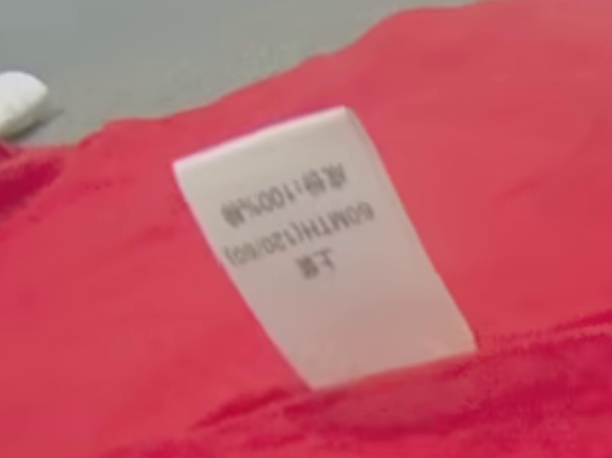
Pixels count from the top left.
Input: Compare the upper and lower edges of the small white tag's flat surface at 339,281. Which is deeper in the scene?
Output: the lower edge
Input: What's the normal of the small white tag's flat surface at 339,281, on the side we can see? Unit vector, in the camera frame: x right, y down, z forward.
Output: (-0.10, 0.52, -0.85)
